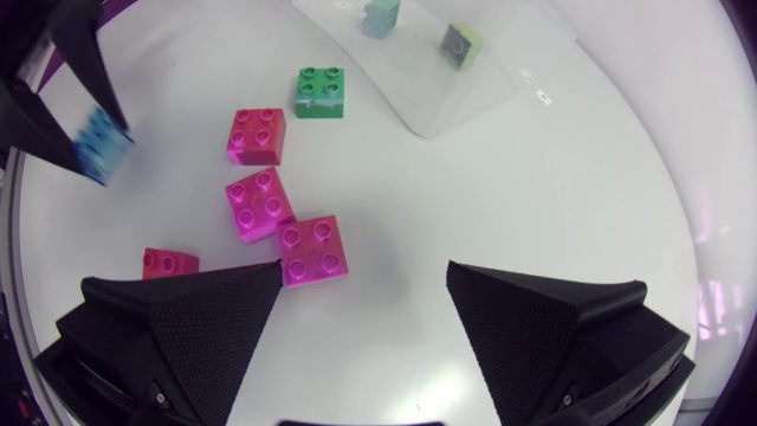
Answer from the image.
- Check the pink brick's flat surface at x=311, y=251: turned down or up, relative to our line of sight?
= up
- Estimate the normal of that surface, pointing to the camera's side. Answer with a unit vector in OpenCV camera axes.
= (0.14, -0.29, -0.95)
